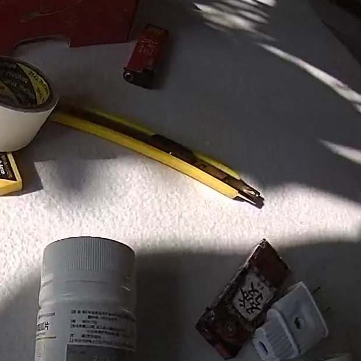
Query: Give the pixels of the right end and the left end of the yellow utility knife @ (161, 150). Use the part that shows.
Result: (263, 205) and (52, 110)
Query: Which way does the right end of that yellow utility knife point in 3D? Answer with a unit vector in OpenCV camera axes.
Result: x=0.89, y=0.41, z=0.19
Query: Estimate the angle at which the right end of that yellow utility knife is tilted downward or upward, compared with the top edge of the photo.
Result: 24 degrees downward.
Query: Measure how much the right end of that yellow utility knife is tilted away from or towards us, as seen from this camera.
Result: 7 degrees away from us.
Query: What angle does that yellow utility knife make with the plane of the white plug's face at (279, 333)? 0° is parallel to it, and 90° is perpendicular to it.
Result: 5 degrees.
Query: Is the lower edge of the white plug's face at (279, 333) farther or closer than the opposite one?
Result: Closer.
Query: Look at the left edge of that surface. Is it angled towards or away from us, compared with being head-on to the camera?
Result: Towards us.
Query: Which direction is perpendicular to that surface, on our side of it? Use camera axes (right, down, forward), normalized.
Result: x=0.30, y=-0.51, z=-0.80
